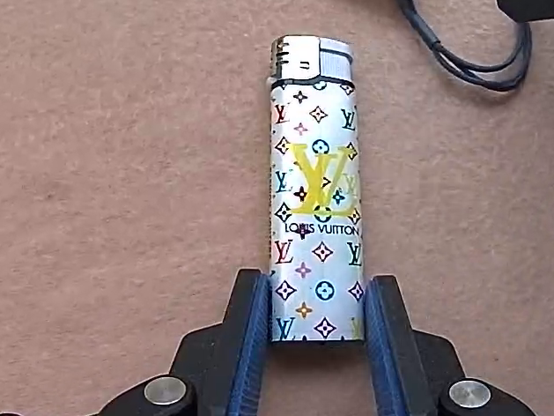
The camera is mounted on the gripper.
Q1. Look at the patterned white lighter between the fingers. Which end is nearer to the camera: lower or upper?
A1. The lower end

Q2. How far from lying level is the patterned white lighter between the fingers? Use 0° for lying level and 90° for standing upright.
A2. 8°

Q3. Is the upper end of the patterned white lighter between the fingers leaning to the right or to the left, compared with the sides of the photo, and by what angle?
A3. To the left by 3°

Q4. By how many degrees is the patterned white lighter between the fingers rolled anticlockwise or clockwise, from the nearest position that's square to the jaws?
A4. Anticlockwise by 4°

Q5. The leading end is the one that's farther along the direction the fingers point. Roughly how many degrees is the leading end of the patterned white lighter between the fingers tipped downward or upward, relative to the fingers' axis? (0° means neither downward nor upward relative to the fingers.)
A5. Upward by 46°

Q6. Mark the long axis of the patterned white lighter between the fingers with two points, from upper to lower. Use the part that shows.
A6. <308, 35> and <323, 341>

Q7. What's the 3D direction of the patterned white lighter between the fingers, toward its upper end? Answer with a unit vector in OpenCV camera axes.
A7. x=-0.02, y=-0.93, z=0.37

